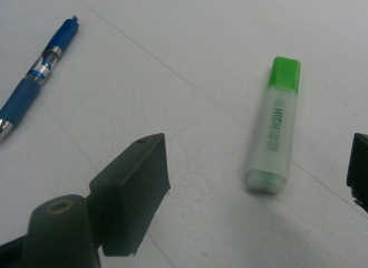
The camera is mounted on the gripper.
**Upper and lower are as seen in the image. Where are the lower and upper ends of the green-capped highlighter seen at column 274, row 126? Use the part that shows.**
column 262, row 193 and column 287, row 58

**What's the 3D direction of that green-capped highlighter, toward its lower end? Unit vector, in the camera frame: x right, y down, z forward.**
(-0.36, 0.77, -0.52)

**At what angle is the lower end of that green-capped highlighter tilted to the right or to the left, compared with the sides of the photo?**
Left by 11°.

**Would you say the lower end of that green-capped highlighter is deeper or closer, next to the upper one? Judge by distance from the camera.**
Closer.

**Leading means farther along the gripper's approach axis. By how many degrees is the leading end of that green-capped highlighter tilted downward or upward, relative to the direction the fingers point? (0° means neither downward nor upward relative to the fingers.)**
Up by 35°.

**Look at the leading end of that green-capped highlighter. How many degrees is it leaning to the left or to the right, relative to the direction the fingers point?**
Right by 17°.

